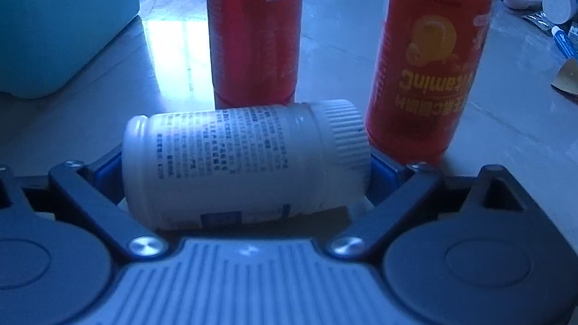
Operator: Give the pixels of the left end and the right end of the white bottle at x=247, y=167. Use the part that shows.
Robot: x=123, y=179 and x=369, y=146
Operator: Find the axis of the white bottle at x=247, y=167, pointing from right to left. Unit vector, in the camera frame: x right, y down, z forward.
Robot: [-0.97, 0.15, -0.21]
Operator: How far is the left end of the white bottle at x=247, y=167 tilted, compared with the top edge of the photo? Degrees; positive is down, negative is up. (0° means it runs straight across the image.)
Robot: 8
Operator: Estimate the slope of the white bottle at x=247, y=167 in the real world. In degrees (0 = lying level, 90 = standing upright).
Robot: 1°.
